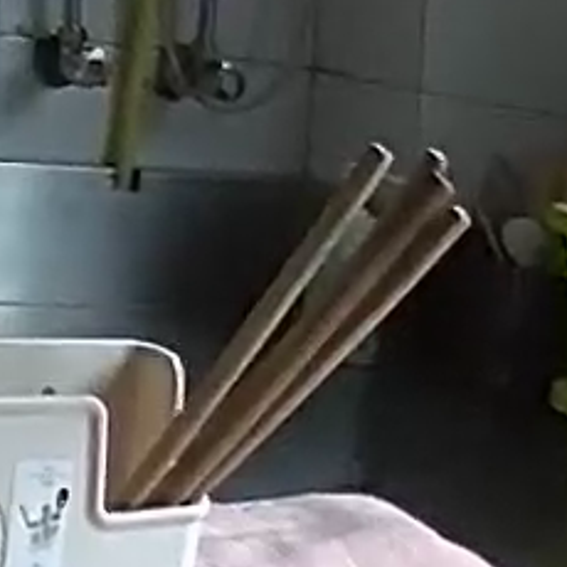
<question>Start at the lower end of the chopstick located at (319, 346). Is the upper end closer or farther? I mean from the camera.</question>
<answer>Closer.</answer>
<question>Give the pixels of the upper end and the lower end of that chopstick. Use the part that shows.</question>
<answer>(461, 182) and (170, 508)</answer>
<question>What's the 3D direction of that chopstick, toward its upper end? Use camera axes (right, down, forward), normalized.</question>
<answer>x=0.66, y=-0.73, z=-0.16</answer>
